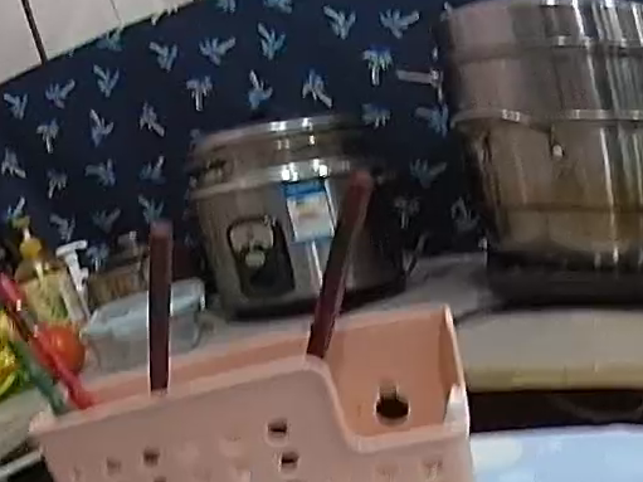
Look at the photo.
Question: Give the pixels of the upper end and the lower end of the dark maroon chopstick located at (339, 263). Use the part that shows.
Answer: (363, 170) and (315, 357)

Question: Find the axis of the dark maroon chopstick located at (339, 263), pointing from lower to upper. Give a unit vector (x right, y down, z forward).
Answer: x=0.22, y=-0.96, z=-0.17

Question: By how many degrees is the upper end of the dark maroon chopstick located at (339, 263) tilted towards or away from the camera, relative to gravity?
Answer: Towards by 6 degrees

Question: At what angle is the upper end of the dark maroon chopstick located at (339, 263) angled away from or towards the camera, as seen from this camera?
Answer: Towards by 11 degrees

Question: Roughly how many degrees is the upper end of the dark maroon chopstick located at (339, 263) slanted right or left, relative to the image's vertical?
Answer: Right by 15 degrees

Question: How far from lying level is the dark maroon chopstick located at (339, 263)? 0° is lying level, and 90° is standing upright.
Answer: 63 degrees

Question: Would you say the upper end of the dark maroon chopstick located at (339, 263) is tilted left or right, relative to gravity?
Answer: Right

